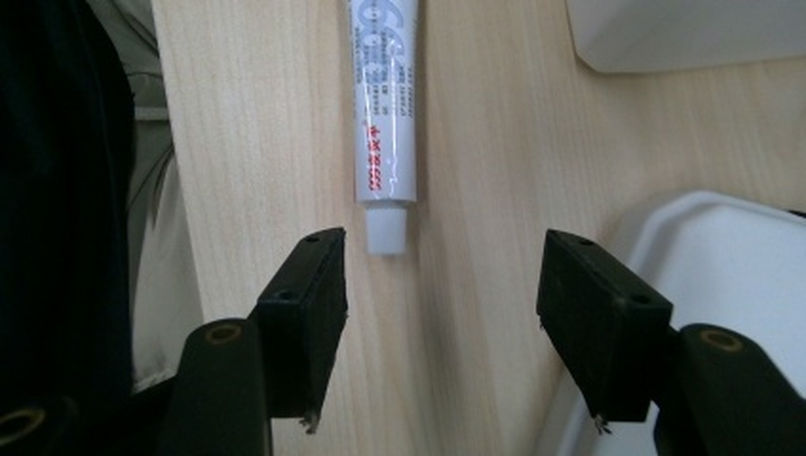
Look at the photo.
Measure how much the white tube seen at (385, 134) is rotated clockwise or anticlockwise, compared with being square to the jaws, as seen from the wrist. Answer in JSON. {"direction": "anticlockwise", "degrees": 2}
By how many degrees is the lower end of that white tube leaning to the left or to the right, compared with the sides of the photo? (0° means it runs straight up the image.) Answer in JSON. {"direction": "right", "degrees": 1}
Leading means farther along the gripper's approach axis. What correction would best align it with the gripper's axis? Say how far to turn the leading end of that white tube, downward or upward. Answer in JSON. {"turn": "down", "degrees": 70}
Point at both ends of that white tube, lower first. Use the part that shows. (388, 253) and (381, 0)
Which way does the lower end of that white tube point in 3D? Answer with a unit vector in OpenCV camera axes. x=0.03, y=1.00, z=-0.03
